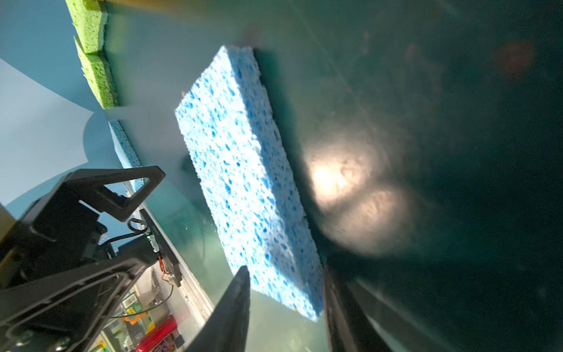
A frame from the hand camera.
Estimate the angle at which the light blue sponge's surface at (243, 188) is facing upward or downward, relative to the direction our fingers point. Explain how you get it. Normal (right, down, forward): x=-0.67, y=0.32, z=-0.68
Fingers: x=0.00, y=-0.50, z=0.86
Result: 5° upward
